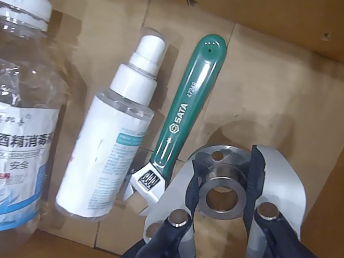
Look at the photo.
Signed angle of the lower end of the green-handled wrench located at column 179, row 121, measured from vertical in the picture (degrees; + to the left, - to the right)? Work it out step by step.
Ends: lower column 143, row 203; upper column 218, row 34
Result: 24
